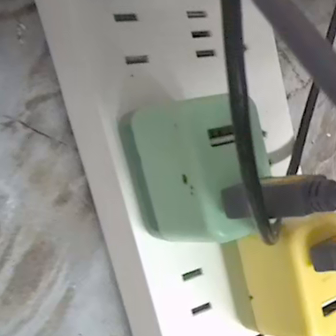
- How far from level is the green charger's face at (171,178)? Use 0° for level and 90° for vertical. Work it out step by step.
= Normal (right, down, forward): (-0.86, 0.22, -0.47)
Up: (0.41, -0.03, -0.91)
Result: 86 deg.
